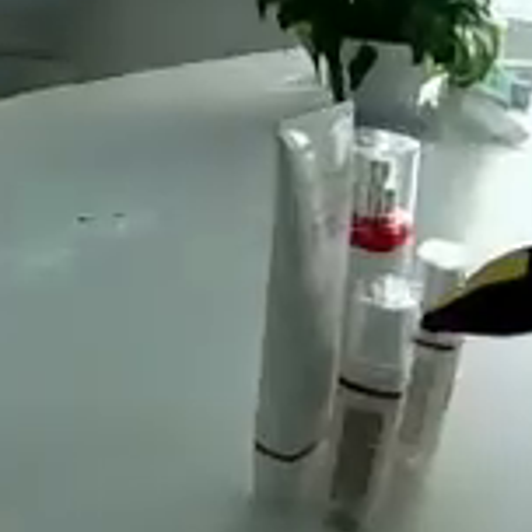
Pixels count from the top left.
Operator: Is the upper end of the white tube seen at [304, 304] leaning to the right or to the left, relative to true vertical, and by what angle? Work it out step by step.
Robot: Ends: upper [318, 104]; lower [280, 503]
Axis, lower to upper (right, down, forward): x=0.06, y=-0.93, z=-0.37
Up: x=0.06, y=-0.91, z=-0.40
Result: 0°
